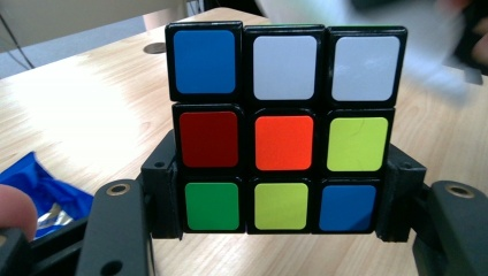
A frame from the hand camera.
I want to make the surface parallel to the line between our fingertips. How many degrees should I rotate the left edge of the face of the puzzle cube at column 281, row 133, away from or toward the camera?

Turn it 1° toward the camera

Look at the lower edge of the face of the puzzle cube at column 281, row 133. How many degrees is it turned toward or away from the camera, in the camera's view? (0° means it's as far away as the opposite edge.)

15° away from the camera

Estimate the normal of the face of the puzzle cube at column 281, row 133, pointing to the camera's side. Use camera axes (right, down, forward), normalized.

(-0.02, 0.27, -0.96)

